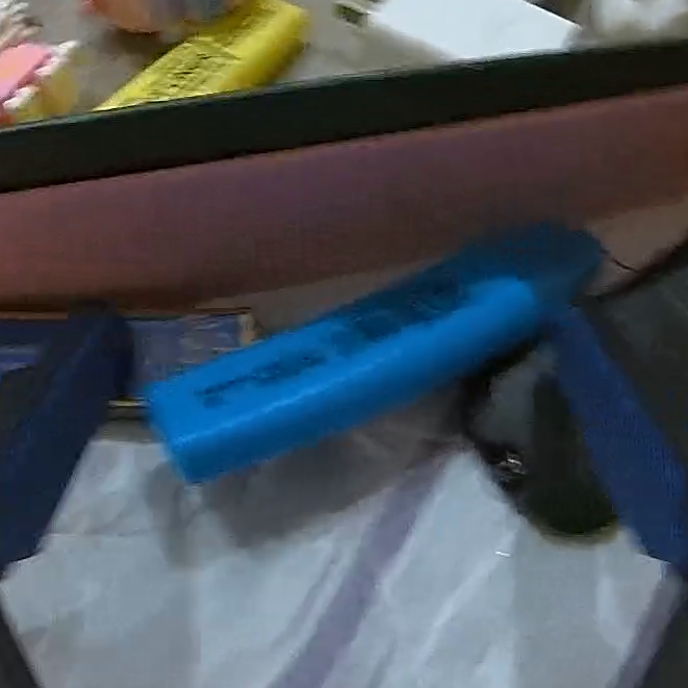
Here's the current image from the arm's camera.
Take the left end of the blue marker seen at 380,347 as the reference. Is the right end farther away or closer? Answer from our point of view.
Farther away.
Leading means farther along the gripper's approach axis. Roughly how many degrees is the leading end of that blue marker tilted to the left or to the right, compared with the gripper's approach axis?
To the right by 59 deg.
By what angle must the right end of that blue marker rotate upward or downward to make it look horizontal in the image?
Turn it downward by 26 deg.
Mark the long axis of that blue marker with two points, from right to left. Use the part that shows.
593,234 and 159,441
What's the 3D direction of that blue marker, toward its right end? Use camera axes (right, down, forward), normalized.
x=0.84, y=-0.39, z=0.37
